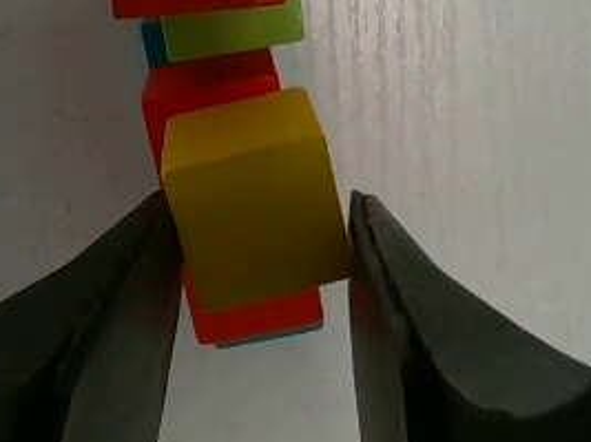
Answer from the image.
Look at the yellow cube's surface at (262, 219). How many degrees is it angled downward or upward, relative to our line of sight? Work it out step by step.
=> Normal (right, down, forward): x=0.11, y=0.39, z=-0.91
Result: Down by 23 degrees
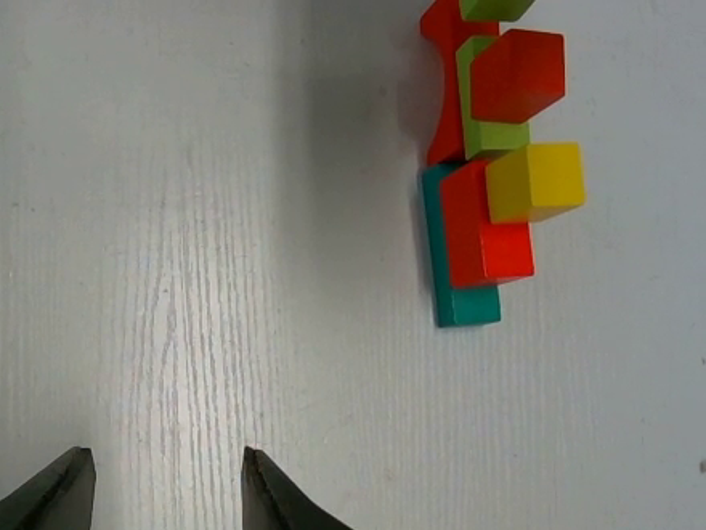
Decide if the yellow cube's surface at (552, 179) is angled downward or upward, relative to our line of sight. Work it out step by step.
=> Normal (right, down, forward): x=0.40, y=-0.23, z=-0.89
Result: Up
